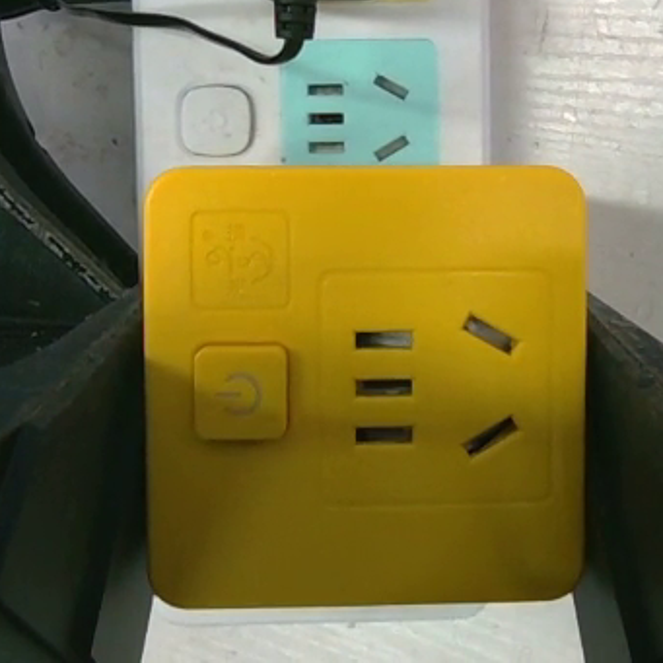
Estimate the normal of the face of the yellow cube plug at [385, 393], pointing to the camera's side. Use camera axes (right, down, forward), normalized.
x=-0.04, y=0.16, z=-0.99

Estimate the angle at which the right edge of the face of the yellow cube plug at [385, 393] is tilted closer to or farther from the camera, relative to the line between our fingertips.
Farther by 1 degree

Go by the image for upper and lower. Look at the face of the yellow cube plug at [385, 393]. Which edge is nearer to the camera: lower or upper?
Upper

